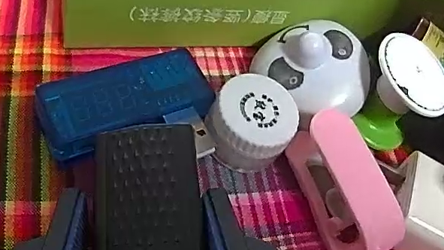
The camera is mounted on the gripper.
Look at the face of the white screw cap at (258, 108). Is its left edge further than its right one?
no
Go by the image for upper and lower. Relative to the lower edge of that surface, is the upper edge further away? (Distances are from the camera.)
yes
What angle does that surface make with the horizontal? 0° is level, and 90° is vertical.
2°
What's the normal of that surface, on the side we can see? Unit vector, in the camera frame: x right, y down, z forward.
[0.28, -0.51, -0.81]
